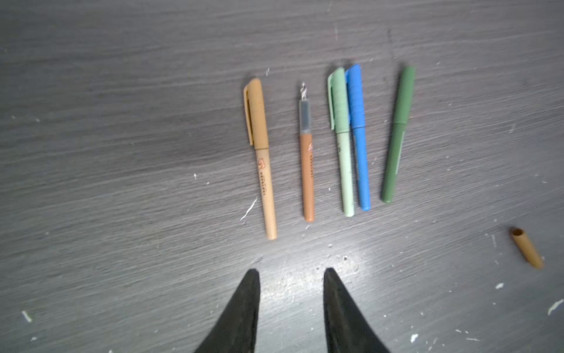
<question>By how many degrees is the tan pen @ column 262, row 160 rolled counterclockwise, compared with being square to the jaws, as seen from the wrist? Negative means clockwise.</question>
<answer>9</answer>
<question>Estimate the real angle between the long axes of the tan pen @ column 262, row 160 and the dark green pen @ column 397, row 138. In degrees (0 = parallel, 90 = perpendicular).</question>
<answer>18°</answer>
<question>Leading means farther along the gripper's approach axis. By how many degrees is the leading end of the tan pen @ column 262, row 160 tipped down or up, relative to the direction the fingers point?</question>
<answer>Up by 67°</answer>
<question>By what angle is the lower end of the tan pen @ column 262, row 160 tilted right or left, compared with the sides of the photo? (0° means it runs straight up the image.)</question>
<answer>Right by 8°</answer>
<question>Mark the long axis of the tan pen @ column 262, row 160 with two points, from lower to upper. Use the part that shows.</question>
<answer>column 273, row 239 and column 250, row 78</answer>
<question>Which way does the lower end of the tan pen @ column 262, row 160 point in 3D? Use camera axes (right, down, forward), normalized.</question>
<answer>(0.15, 0.98, 0.09)</answer>
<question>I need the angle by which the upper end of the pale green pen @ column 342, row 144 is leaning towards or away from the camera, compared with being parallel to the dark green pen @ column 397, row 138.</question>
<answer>Towards by 7°</answer>
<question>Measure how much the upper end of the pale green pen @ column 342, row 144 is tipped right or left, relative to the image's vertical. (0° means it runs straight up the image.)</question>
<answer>Left by 6°</answer>
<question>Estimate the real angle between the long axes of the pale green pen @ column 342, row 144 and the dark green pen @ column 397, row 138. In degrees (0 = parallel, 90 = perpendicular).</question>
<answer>18°</answer>
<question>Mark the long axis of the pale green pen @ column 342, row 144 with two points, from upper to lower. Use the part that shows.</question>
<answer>column 334, row 68 and column 350, row 216</answer>
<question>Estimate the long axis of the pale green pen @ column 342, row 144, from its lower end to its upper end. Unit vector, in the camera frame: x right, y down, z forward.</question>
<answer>(-0.13, -0.99, -0.10)</answer>
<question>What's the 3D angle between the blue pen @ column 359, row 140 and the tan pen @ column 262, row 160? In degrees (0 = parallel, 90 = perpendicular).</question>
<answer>1°</answer>
